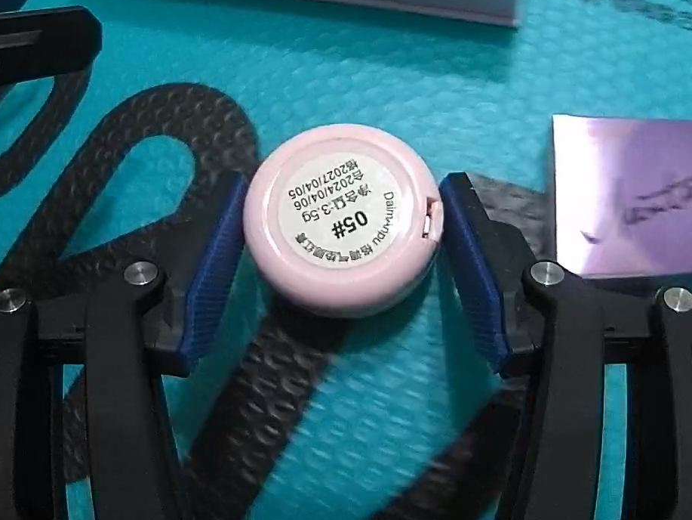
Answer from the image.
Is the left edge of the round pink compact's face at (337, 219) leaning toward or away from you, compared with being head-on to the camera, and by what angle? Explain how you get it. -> Normal (right, down, forward): x=-0.10, y=-0.23, z=-0.97
Result: Away by 7°.
